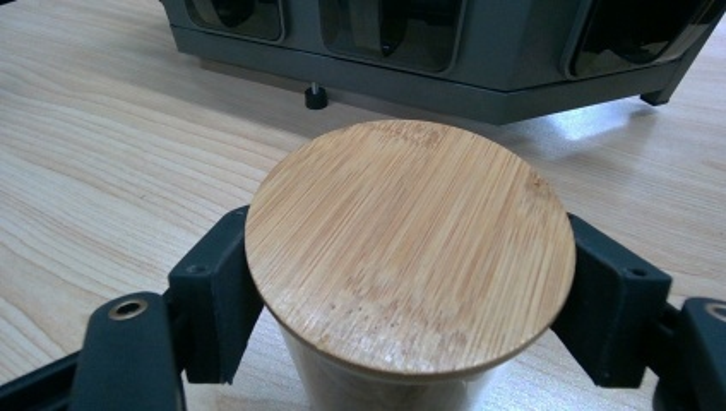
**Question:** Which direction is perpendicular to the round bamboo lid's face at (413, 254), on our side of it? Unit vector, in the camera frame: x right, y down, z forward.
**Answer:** (-0.03, -0.68, -0.74)

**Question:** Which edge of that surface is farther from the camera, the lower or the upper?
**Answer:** The upper edge.

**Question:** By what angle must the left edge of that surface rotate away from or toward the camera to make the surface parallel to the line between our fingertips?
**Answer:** Turn it 2 degrees toward the camera.

